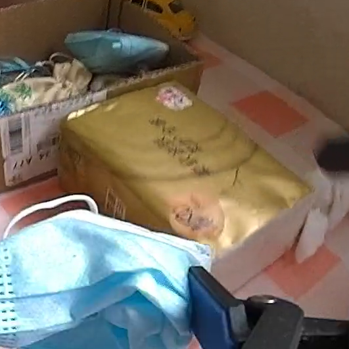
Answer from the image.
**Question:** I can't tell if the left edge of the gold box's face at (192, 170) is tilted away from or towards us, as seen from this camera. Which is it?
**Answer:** Towards

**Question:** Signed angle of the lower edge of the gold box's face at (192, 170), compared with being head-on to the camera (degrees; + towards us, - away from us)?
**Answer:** 47

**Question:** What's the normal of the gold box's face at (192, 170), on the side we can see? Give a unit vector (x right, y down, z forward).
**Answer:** (0.17, -0.71, -0.68)

